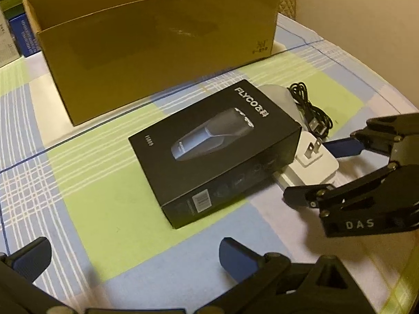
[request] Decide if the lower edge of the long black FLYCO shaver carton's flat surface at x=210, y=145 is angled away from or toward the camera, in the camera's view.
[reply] Toward the camera
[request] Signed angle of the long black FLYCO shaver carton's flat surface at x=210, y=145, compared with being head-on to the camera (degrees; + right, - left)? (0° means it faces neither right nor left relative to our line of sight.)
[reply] -8
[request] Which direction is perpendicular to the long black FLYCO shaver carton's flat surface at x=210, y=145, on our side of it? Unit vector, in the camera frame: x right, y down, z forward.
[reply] [-0.12, -0.54, -0.84]
